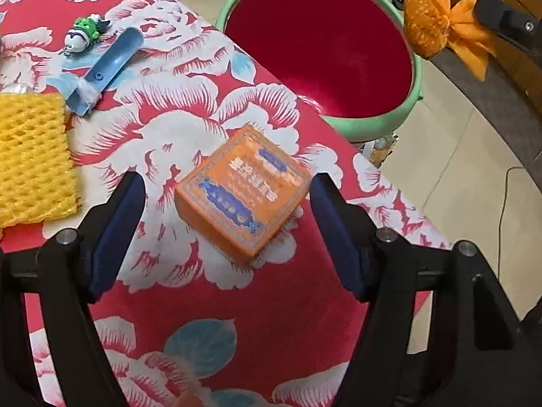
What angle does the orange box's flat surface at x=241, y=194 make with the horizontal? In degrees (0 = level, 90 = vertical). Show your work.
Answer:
Normal (right, down, forward): (0.21, -0.24, -0.95)
Up: (0.19, -0.28, -0.94)
Result: 3 degrees
